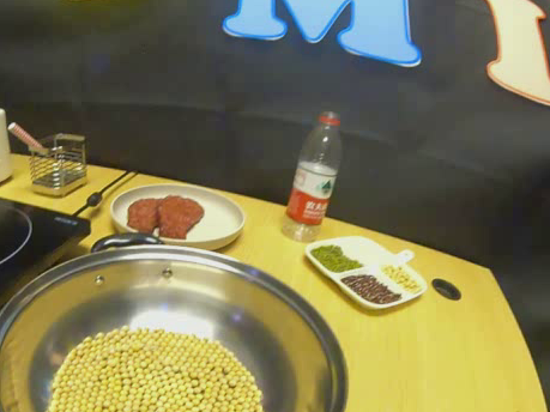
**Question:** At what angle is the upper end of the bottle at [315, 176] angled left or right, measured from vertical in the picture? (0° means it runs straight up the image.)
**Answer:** 14 degrees right.

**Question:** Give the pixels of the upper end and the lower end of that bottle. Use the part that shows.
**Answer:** [329, 111] and [297, 239]

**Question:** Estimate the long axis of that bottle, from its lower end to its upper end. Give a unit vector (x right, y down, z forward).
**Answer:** (0.23, -0.95, -0.22)

